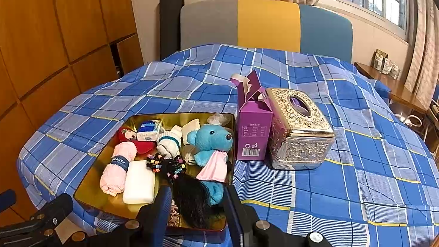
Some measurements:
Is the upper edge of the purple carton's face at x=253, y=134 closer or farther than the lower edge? Closer.
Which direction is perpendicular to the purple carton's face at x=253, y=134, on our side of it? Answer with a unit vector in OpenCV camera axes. (-0.03, 0.56, -0.83)
